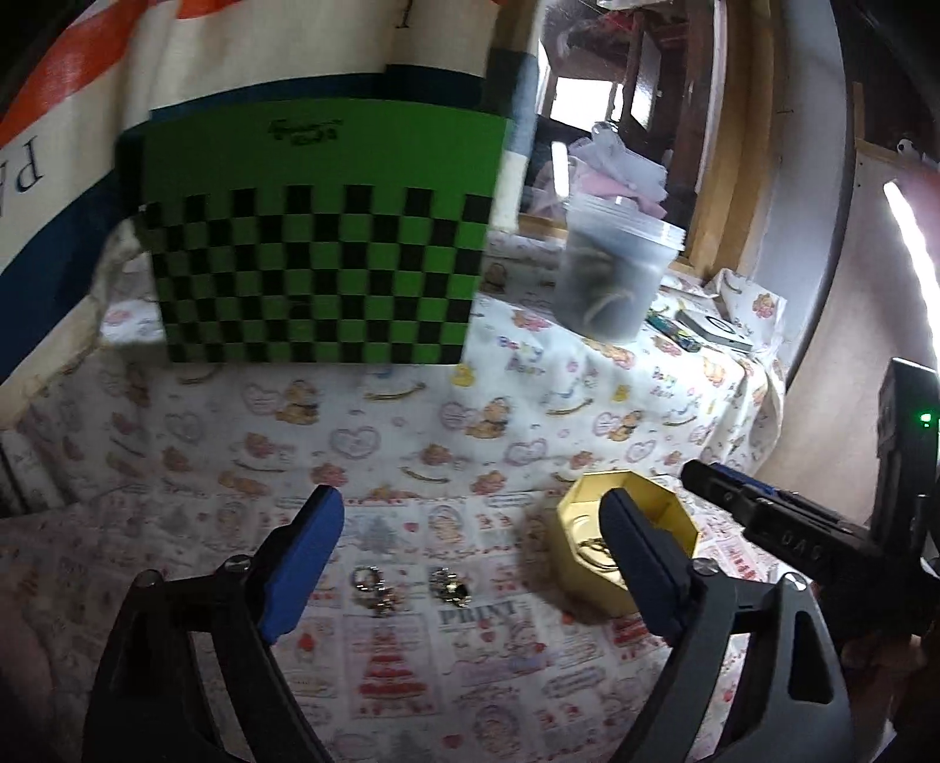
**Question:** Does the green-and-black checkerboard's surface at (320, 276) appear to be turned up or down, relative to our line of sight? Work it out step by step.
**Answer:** Normal (right, down, forward): x=0.21, y=0.60, z=-0.77
Result: Down

